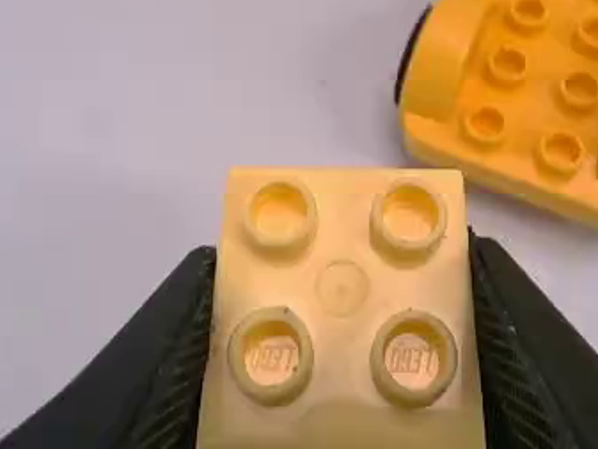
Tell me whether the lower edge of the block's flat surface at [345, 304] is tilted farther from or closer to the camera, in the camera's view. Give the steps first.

Normal (right, down, forward): (-0.03, -0.27, -0.96)
Result: closer

